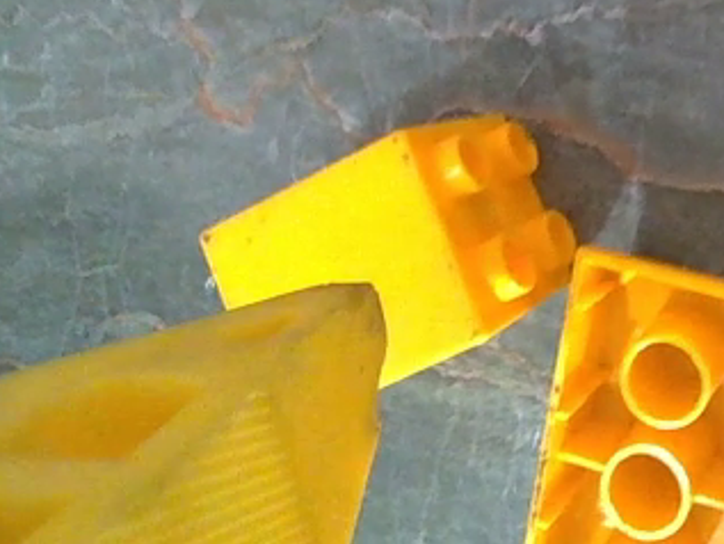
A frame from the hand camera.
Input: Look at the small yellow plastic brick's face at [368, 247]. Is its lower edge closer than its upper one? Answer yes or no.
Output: no
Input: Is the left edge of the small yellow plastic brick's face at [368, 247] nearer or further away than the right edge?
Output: further away
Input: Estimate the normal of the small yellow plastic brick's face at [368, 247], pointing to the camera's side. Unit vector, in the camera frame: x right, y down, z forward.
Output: x=-0.56, y=0.23, z=-0.80
